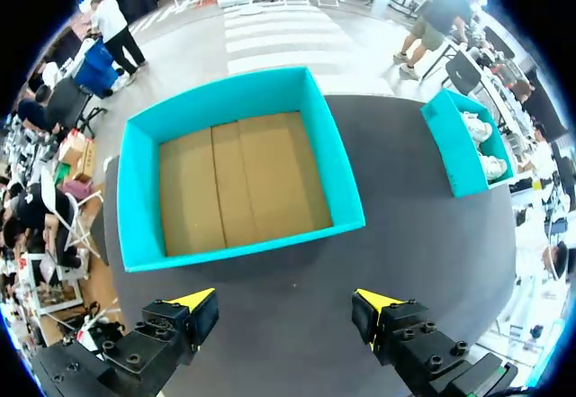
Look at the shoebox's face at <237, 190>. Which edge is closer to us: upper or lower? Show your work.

Normal (right, down, forward): (0.05, -0.20, -0.98)
Result: the lower edge

